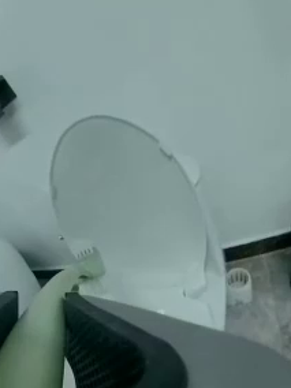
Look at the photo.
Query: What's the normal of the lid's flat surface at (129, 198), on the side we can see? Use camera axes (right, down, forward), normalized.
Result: x=-0.14, y=0.38, z=-0.91
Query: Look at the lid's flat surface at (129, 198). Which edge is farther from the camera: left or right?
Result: The left edge.
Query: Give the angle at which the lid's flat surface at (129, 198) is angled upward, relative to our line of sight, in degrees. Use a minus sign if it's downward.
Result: -24
